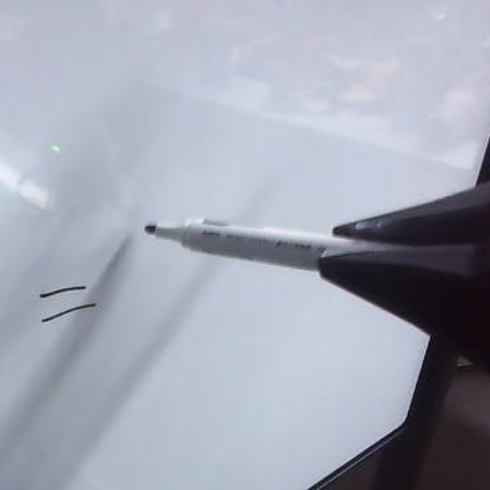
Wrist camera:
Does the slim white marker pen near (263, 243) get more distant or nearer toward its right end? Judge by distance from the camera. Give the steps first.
Ends: right (393, 255); left (144, 232)
Axis, left to right (right, down, forward): (0.91, 0.10, -0.40)
Result: nearer
